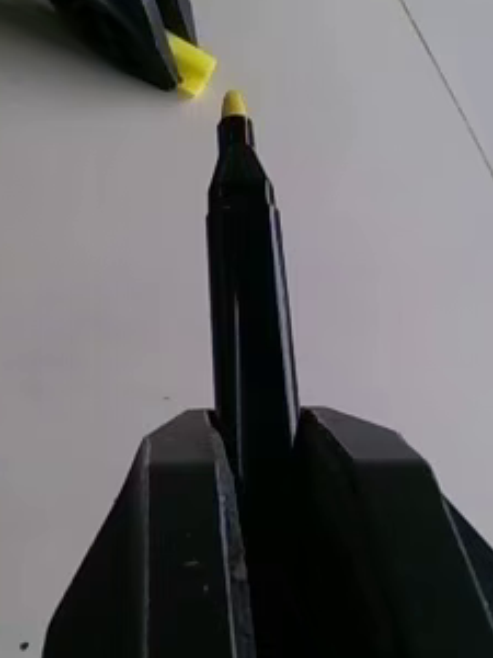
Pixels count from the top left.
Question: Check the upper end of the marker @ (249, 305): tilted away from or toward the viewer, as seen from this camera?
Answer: Away

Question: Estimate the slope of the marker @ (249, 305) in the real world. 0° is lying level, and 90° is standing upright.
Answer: 7°

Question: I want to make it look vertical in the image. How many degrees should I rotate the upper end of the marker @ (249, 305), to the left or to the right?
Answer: Turn it right by 4°

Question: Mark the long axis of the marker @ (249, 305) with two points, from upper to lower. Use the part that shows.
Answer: (234, 94) and (263, 509)

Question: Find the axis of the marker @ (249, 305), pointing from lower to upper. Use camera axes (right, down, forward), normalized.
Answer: x=-0.06, y=-0.81, z=0.58

